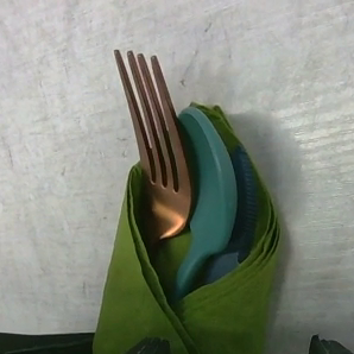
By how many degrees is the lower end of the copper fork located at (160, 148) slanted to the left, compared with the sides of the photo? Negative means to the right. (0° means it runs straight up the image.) -11
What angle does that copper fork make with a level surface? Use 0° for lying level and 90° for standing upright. 2 deg
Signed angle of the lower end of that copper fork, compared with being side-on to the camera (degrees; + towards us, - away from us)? 6
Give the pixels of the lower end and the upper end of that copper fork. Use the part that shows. (178, 238) and (140, 47)
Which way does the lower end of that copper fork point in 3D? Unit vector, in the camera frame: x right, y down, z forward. x=0.18, y=0.98, z=-0.03
